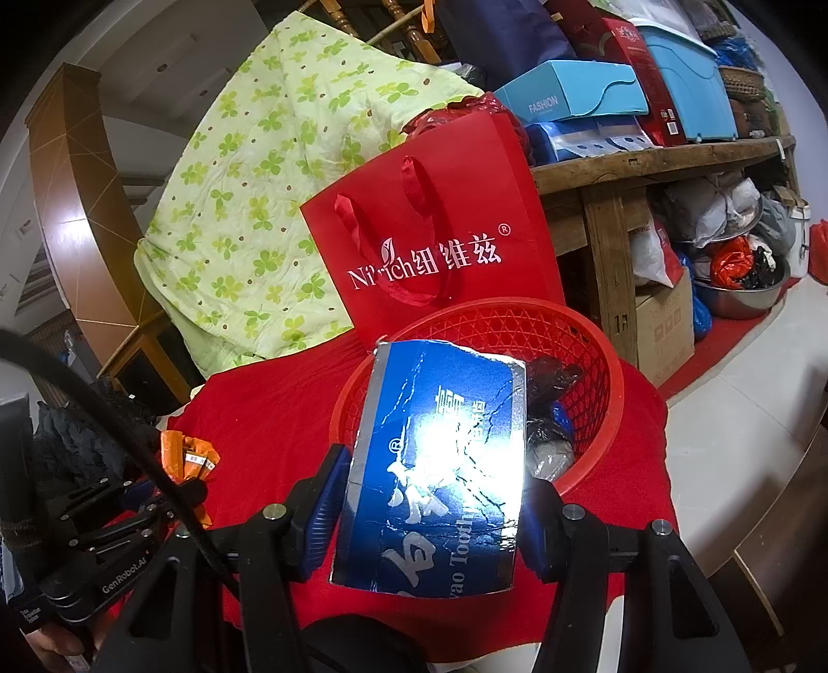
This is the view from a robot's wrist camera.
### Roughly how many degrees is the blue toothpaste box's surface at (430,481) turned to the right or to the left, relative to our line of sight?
Left by 3 degrees.

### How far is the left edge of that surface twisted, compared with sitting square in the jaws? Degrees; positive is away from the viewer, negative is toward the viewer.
5

